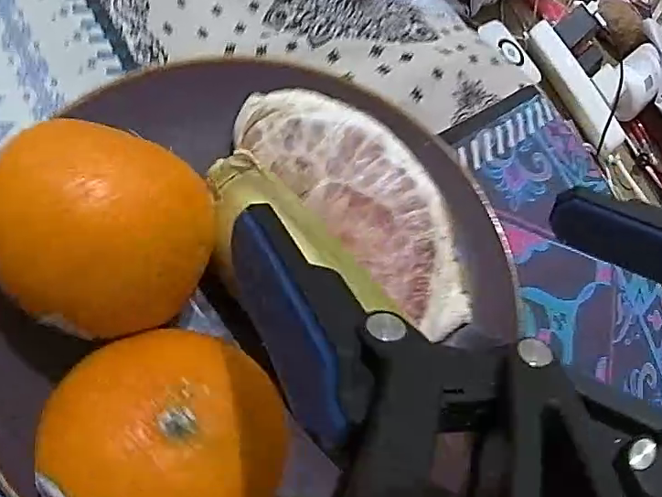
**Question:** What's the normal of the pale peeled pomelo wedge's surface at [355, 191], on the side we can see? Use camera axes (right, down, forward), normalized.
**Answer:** [0.09, -0.14, -0.99]

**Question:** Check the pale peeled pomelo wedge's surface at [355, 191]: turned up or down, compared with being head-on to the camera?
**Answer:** Up.

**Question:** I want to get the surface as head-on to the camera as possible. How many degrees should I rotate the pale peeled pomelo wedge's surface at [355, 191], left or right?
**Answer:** Turn it left by 7°.

